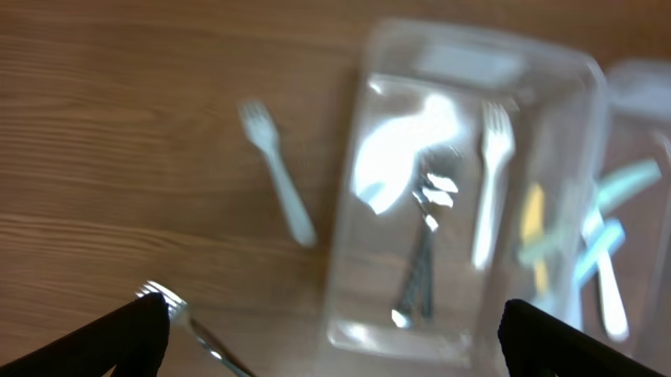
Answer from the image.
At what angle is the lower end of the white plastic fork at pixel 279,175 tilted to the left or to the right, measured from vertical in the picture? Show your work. Ends: lower 308,247; upper 248,99
Result: right by 22 deg
